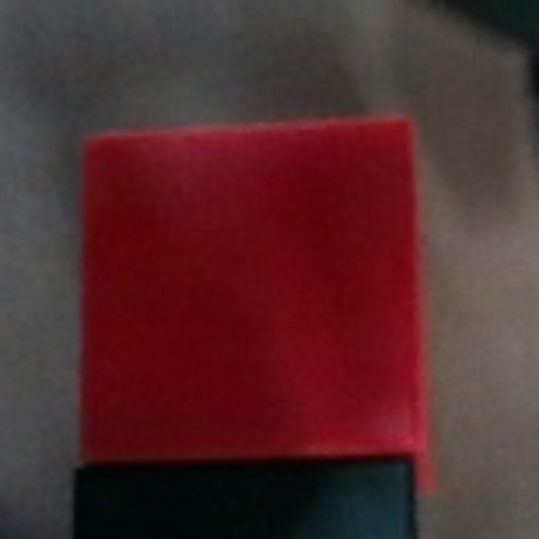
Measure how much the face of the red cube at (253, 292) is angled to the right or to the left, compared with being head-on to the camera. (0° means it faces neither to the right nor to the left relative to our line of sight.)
8 degrees left

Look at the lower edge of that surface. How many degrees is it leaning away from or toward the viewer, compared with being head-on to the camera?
14 degrees toward

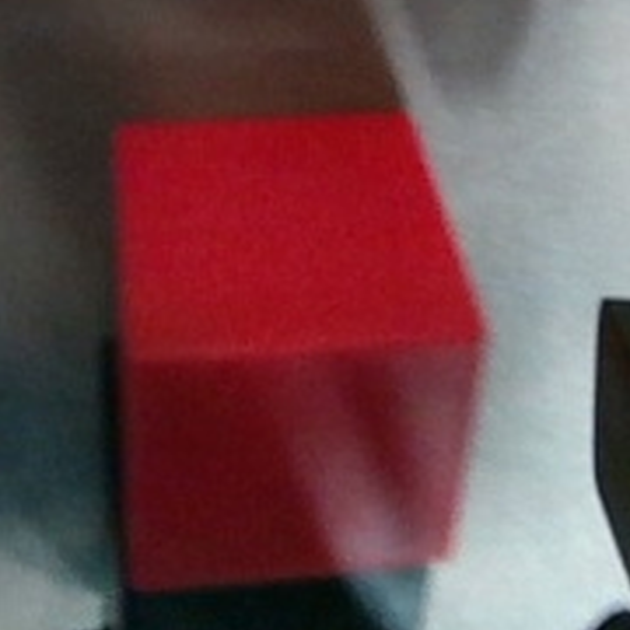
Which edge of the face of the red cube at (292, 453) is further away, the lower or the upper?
lower

